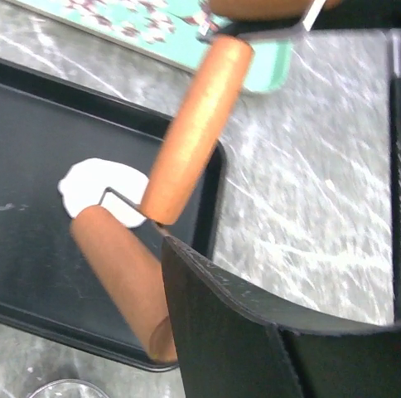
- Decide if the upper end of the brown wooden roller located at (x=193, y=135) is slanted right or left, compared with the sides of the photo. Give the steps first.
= Ends: upper (x=239, y=39); lower (x=154, y=220)
Result: Right
